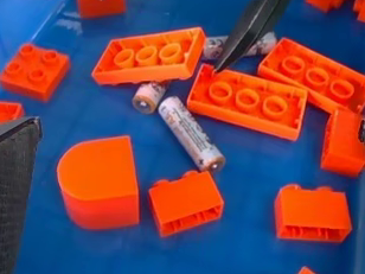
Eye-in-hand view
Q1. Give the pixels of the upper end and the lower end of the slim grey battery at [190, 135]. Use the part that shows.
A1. [164, 100] and [217, 170]

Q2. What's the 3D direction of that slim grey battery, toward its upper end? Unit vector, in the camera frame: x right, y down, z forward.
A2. x=-0.52, y=-0.71, z=0.48

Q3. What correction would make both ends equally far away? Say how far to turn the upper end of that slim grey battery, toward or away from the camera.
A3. Turn it toward the camera by 28°.

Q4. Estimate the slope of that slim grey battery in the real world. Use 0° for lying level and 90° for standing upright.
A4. 0°.

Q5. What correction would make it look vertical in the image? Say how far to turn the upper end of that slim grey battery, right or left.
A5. Turn it right by 37°.

